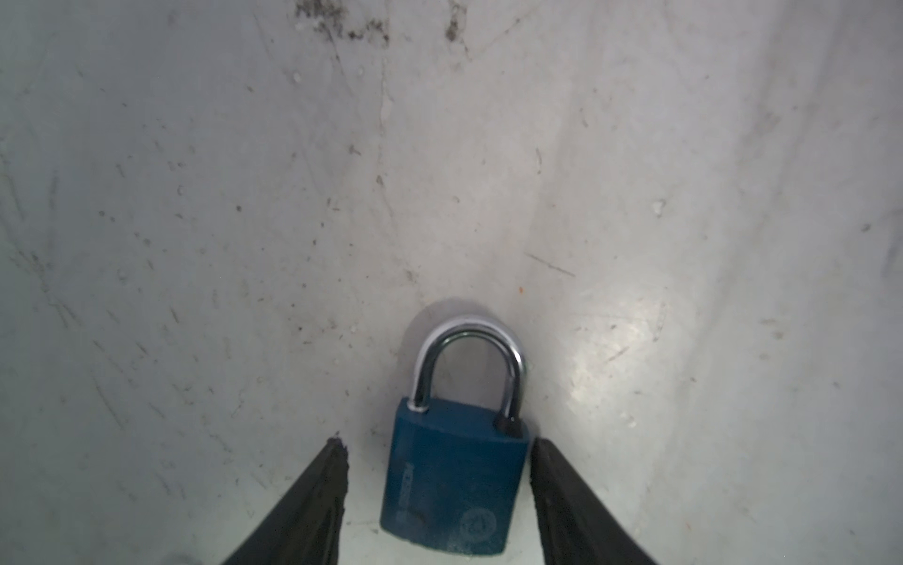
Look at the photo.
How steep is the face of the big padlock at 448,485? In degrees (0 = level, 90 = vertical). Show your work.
Normal (right, down, forward): [-0.02, 0.11, -0.99]
Up: [-0.08, 0.17, -0.98]
Result: 5 deg
